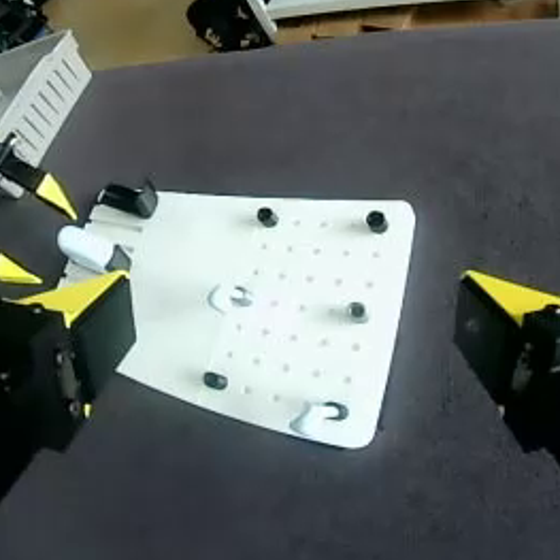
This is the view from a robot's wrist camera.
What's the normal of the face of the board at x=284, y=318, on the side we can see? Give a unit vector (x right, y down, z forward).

(-0.40, -0.36, -0.84)

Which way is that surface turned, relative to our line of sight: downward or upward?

upward

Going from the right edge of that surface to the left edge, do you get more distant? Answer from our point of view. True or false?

true

